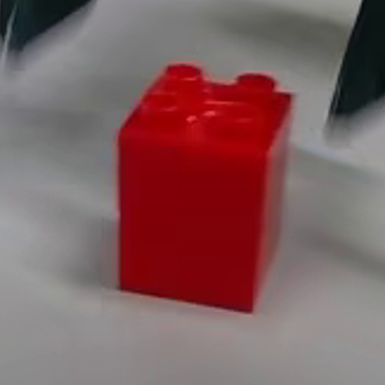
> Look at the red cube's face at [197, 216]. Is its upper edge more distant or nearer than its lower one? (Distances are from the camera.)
Nearer
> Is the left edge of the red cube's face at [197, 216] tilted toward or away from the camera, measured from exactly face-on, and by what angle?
Away by 12 degrees
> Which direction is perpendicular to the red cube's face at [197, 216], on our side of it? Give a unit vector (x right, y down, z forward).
[-0.20, 0.38, -0.90]
